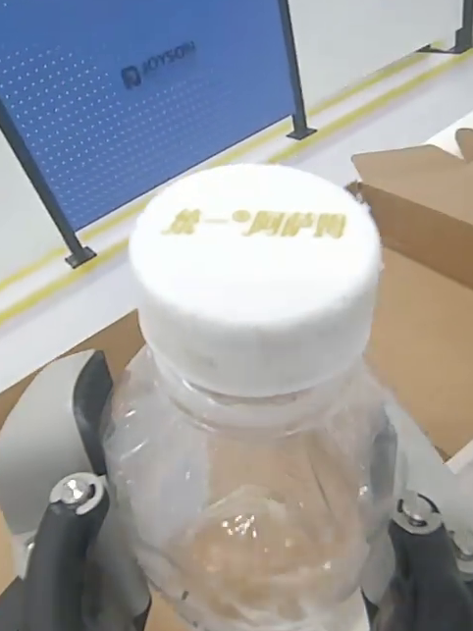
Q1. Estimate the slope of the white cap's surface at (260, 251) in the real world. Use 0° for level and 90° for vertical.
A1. 12 deg

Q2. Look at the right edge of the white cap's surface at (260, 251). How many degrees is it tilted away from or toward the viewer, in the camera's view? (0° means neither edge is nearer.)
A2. 0 deg

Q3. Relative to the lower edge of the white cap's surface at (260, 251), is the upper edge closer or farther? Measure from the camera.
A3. farther

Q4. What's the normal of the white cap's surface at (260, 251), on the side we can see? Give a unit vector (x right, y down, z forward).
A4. [-0.04, -0.65, -0.76]

